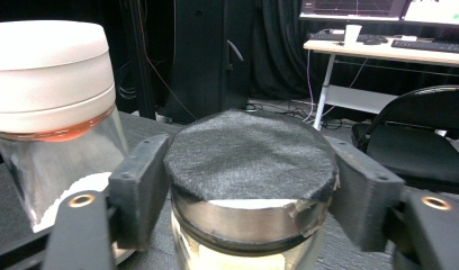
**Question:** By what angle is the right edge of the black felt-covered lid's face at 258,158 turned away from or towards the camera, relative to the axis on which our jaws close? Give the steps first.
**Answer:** Normal (right, down, forward): [-0.06, -0.81, -0.58]
Line between the fingertips: [1.00, 0.01, 0.05]
Result: towards the camera by 5°

